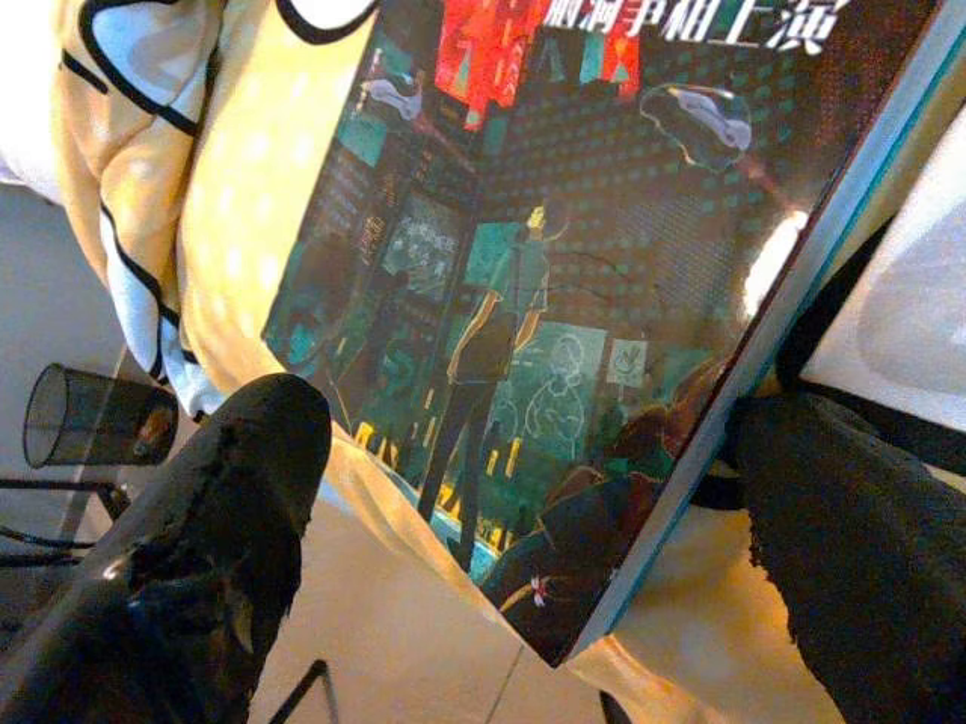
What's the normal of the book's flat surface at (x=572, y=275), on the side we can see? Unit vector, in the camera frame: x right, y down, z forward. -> x=-0.72, y=-0.05, z=-0.70
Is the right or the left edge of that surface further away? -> Left.
